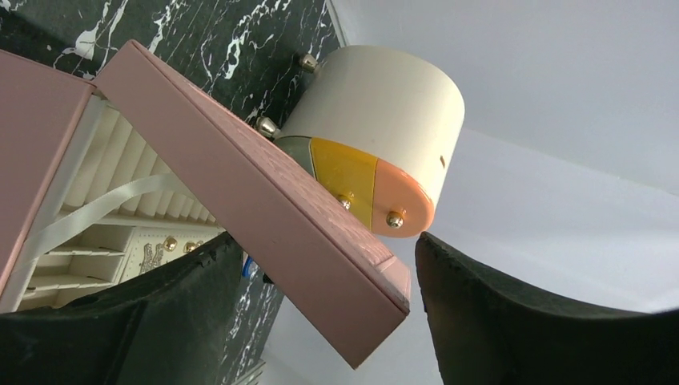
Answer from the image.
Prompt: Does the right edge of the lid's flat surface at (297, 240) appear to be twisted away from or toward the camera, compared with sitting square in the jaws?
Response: Toward

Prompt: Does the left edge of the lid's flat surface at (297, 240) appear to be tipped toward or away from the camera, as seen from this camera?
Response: Away

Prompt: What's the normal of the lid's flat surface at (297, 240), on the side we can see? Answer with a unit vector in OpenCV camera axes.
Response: x=-0.20, y=-0.10, z=-0.97

